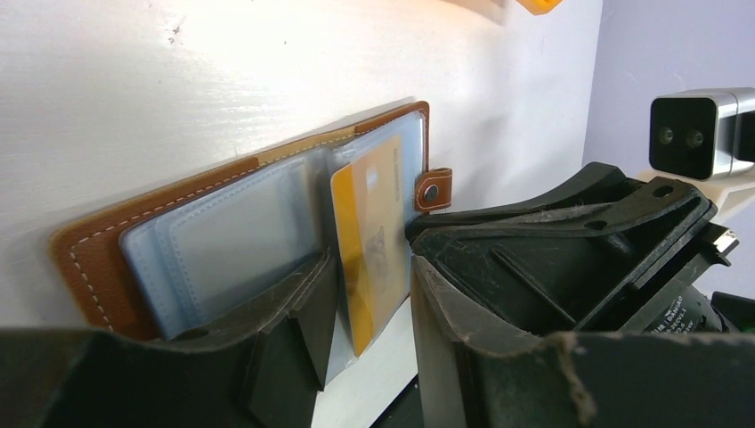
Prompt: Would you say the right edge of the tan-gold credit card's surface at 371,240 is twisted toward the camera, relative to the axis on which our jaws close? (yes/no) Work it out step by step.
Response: Normal (right, down, forward): (0.84, 0.15, -0.52)
Line between the fingertips: (1.00, 0.00, -0.03)
Result: No

